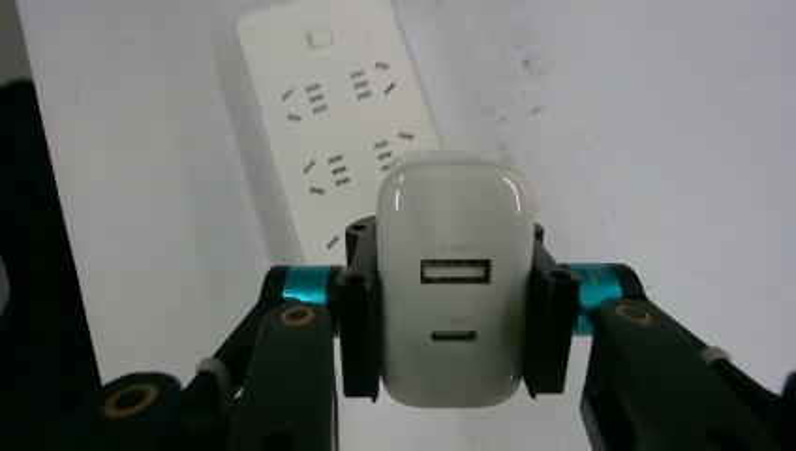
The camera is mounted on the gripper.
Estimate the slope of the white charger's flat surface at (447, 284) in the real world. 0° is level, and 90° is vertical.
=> 18 degrees
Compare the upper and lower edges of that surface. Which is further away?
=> lower
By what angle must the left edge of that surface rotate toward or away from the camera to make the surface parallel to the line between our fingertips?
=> turn it toward the camera by 1 degree
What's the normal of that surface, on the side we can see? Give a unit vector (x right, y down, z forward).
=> (-0.01, 0.17, -0.99)
